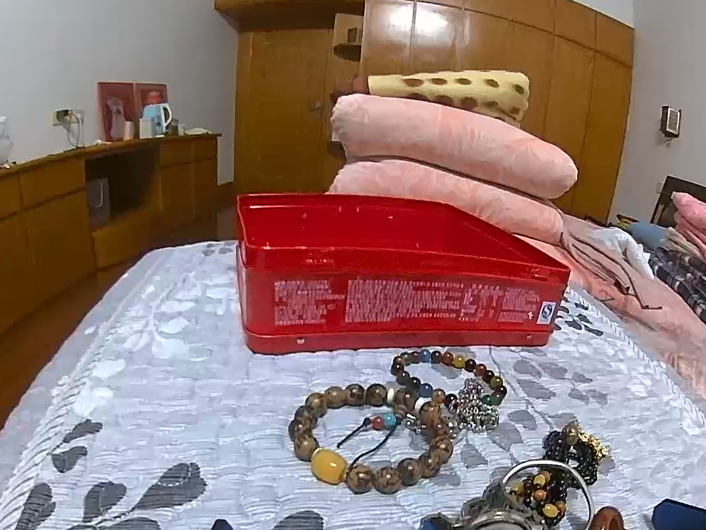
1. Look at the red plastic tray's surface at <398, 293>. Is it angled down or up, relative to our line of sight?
down
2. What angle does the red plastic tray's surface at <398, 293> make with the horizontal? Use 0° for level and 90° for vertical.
89 deg
